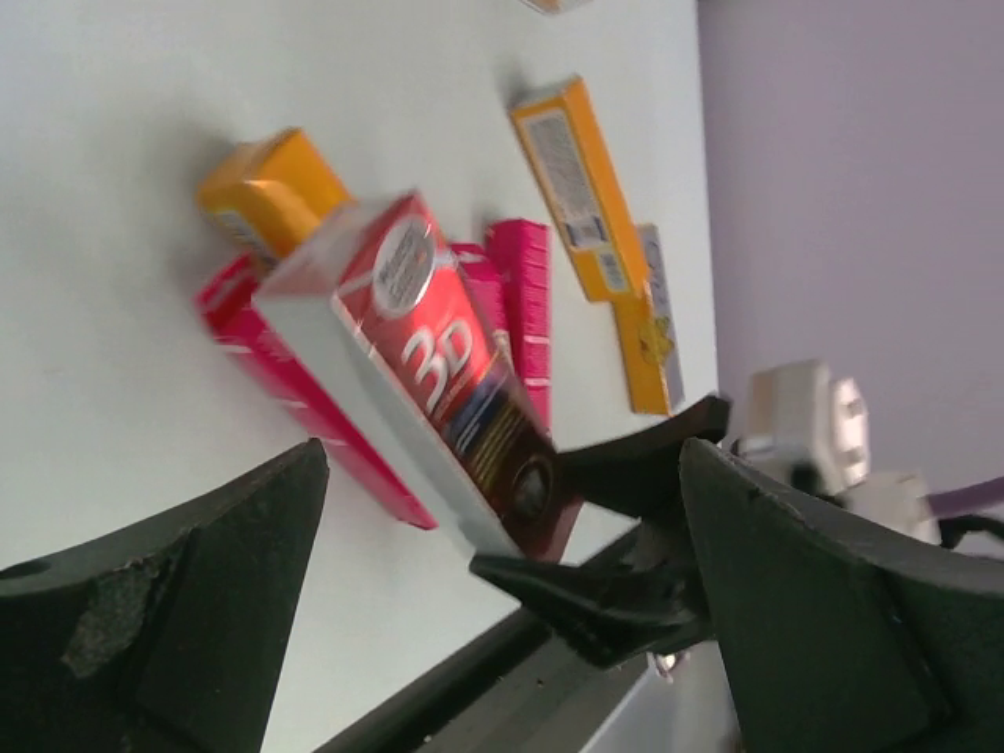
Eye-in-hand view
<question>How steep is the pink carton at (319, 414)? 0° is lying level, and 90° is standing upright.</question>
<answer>1°</answer>
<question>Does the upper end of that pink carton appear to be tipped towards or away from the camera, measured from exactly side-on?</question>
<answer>towards</answer>
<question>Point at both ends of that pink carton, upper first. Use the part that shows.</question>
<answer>(200, 284) and (429, 533)</answer>
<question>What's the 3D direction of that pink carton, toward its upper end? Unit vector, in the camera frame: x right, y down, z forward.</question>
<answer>x=-0.42, y=-0.69, z=-0.59</answer>
